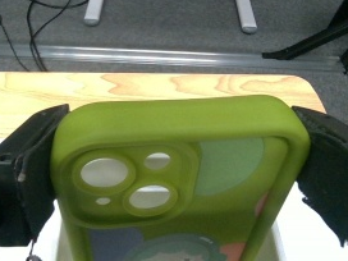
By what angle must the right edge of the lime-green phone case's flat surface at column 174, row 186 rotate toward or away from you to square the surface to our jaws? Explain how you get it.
Normal (right, down, forward): [0.18, 0.58, -0.79]
Line between the fingertips: [1.00, 0.00, 0.10]
Result: turn it 6 degrees toward me
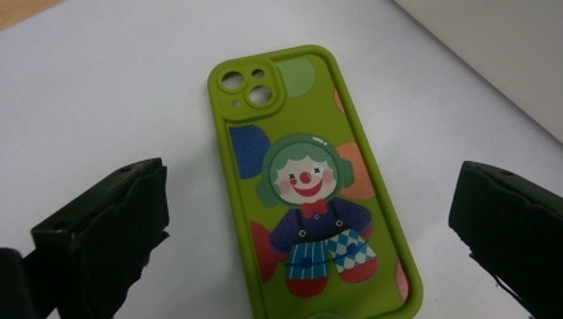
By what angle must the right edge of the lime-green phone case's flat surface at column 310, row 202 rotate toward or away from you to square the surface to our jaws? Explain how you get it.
Normal (right, down, forward): [0.01, -0.34, -0.94]
Line between the fingertips: [1.00, 0.00, 0.00]
Result: 0 degrees
